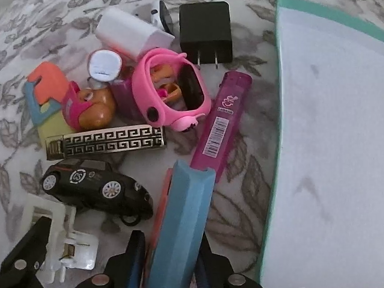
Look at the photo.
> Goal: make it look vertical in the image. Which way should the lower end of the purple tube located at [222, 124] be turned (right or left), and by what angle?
turn it 20° right
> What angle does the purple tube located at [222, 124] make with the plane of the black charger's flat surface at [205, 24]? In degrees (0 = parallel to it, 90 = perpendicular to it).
5°
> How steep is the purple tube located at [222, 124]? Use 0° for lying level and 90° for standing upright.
0°
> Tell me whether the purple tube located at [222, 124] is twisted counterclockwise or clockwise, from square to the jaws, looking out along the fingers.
clockwise
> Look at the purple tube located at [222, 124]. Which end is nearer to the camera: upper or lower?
the lower end
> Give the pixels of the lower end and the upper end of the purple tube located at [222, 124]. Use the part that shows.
[202, 177] and [240, 71]
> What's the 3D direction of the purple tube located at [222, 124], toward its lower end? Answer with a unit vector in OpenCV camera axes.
[-0.36, 0.87, -0.35]
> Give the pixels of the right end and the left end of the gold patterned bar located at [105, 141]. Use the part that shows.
[166, 135] and [45, 149]
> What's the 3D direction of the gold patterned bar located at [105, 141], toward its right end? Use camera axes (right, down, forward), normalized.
[1.00, -0.07, 0.01]
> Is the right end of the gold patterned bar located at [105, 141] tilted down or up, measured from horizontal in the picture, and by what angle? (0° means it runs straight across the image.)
6° up
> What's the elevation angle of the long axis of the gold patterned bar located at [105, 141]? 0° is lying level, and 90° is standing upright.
6°
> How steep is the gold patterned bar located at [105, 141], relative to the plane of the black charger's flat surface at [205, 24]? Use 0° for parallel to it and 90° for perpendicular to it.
6°
